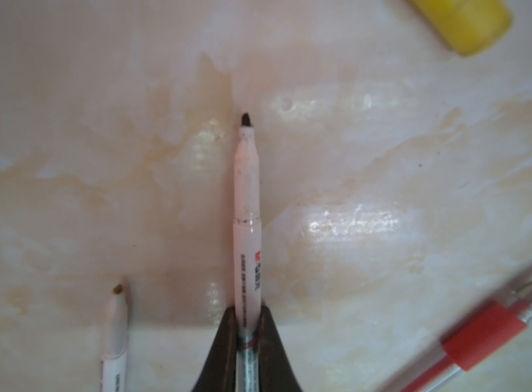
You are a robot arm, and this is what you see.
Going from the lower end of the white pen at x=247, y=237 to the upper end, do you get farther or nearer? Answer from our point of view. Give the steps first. Ends: upper x=246, y=113; lower x=248, y=391
Axis, lower to upper (right, down, forward): (0.01, -0.97, -0.24)
Result: nearer
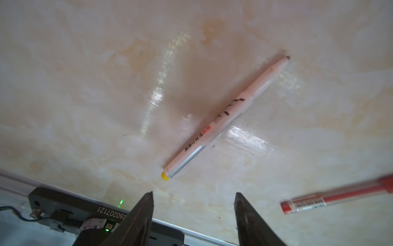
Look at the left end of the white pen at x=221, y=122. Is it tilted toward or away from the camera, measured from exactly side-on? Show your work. Ends: left x=162, y=178; right x=289, y=57
Axis, right to left (right, down, forward): (-0.67, 0.65, 0.35)
Result: away from the camera
